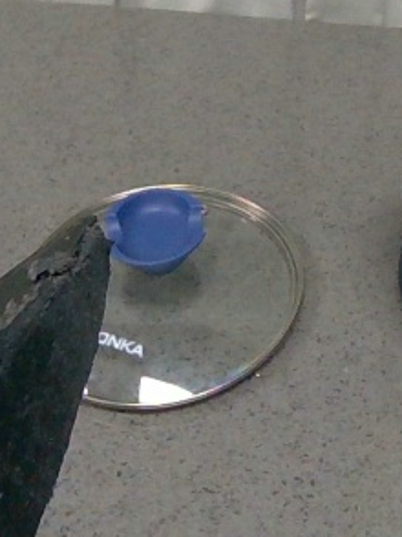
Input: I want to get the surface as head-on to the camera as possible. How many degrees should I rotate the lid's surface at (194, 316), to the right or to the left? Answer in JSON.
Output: {"turn": "right", "degrees": 4}
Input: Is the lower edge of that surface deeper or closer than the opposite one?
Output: closer
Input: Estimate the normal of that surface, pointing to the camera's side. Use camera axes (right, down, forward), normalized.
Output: [-0.05, -0.69, -0.72]
